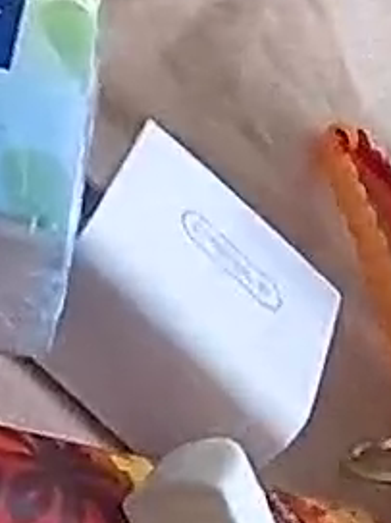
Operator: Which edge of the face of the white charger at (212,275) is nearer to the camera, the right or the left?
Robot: Left
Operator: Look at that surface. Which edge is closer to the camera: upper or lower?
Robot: Lower
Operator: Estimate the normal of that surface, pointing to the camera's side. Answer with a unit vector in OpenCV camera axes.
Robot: x=0.60, y=-0.55, z=-0.58
